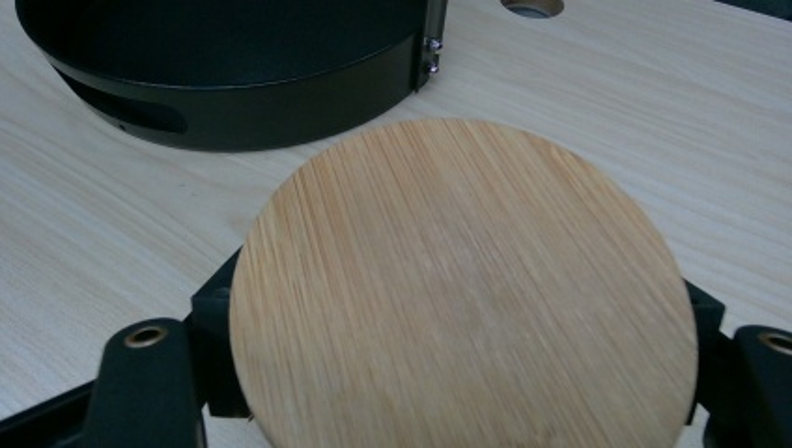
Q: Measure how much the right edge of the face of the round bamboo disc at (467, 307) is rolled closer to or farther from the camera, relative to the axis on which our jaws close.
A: Closer by 1 degree.
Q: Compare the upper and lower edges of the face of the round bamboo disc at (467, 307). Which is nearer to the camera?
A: Lower.
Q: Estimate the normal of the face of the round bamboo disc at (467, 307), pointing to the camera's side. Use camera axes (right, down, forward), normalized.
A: [0.00, -0.52, -0.86]
